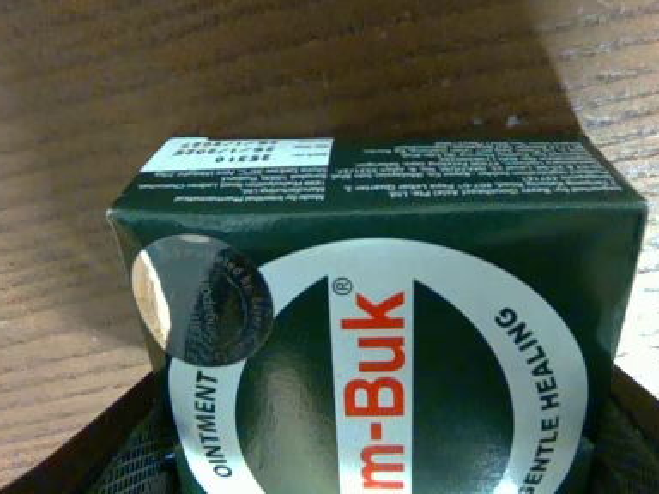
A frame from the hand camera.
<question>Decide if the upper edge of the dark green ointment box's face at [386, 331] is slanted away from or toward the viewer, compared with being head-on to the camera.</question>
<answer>toward the viewer</answer>
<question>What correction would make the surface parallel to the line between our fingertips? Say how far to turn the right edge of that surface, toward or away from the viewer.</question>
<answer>turn it 1 degree away from the viewer</answer>
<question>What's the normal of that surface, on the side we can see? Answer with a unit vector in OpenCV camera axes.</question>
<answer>[-0.08, 0.45, -0.89]</answer>
